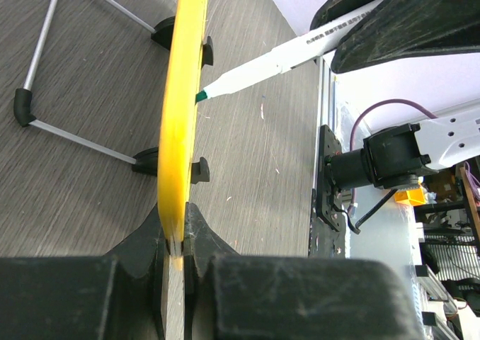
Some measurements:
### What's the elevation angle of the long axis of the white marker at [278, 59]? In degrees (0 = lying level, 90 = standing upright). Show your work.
Ends: right [383, 7]; left [195, 100]
Axis, left to right (right, down, forward): (0.91, -0.41, 0.00)
Up: (0.79, -0.25, -0.56)
Result: 55 degrees.

